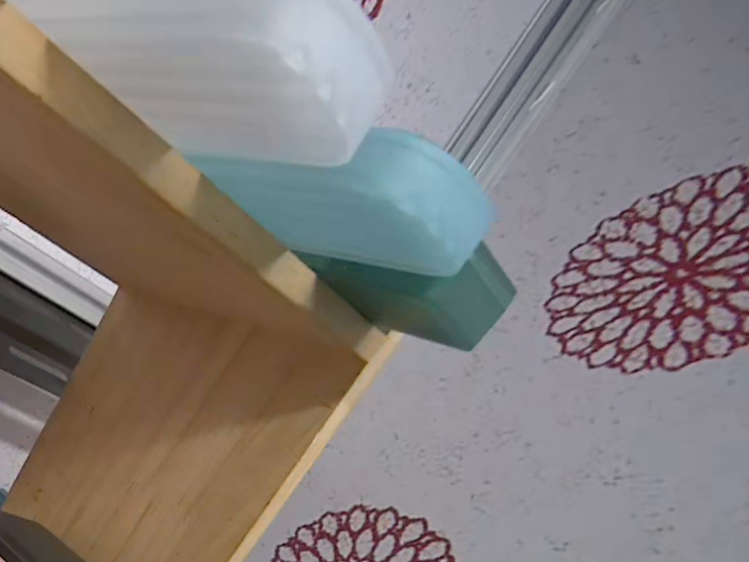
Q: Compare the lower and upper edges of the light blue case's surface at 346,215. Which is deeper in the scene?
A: Lower
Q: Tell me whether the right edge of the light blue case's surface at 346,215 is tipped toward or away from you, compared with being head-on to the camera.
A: Toward
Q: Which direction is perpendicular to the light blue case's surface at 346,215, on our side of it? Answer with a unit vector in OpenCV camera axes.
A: [-0.45, 0.86, -0.26]
